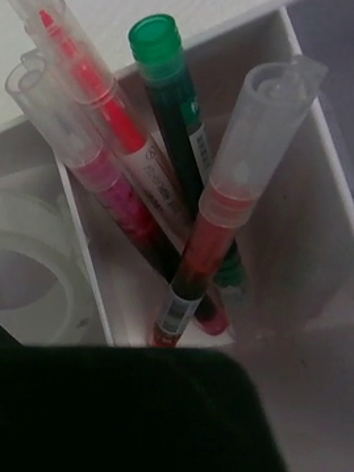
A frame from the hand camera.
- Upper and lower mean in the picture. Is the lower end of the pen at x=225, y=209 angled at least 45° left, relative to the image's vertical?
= No.
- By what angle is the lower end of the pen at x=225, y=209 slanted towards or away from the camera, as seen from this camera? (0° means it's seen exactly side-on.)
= Away by 58°.
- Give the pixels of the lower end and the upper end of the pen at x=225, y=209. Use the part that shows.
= x=160, y=348 and x=295, y=55
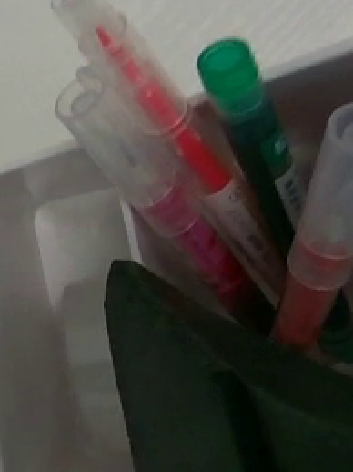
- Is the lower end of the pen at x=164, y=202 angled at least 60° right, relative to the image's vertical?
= No.
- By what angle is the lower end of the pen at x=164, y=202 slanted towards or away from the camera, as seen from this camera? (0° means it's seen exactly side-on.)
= Away by 46°.
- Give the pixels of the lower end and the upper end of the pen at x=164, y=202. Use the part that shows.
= x=266, y=334 and x=68, y=80
